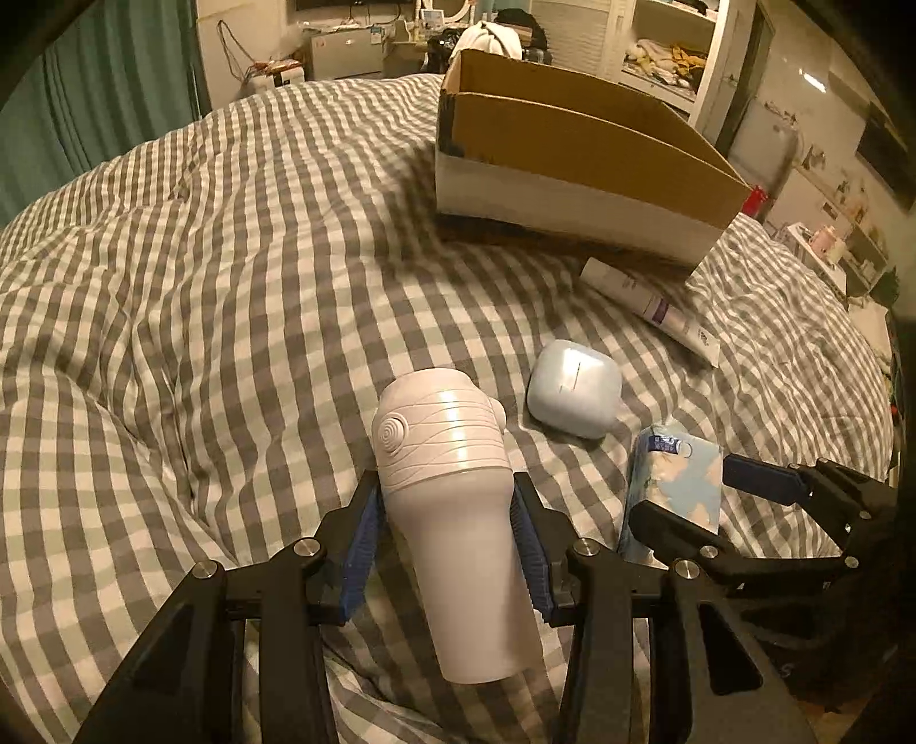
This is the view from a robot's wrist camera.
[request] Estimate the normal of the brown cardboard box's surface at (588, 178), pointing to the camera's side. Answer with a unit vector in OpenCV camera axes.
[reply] (-0.02, 0.86, -0.52)
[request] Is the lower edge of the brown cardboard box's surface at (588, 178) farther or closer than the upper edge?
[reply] Farther.
